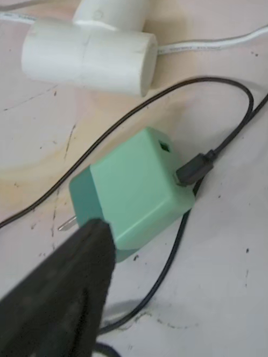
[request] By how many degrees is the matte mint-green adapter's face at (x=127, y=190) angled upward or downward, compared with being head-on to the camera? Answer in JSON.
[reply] {"direction": "up", "degrees": 9}
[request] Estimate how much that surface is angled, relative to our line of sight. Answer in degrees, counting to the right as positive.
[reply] -30
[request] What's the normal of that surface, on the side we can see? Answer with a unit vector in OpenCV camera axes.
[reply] [-0.48, -0.15, -0.87]
